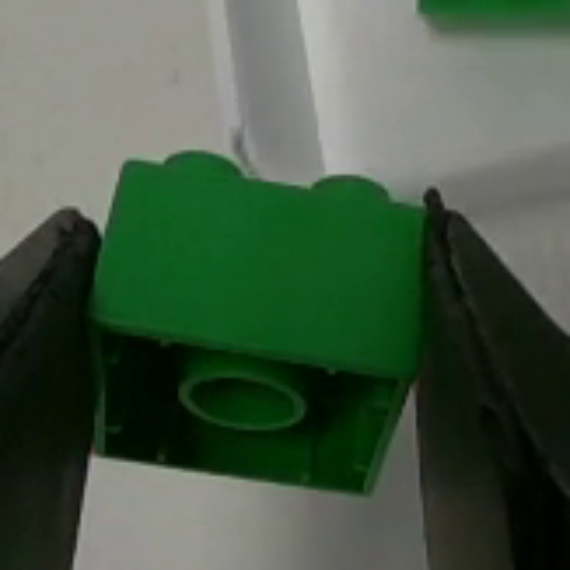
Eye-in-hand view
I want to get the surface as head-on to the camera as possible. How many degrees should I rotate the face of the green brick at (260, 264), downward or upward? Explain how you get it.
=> Normal (right, down, forward): x=0.07, y=-0.31, z=-0.95
Result: turn it 19 degrees down
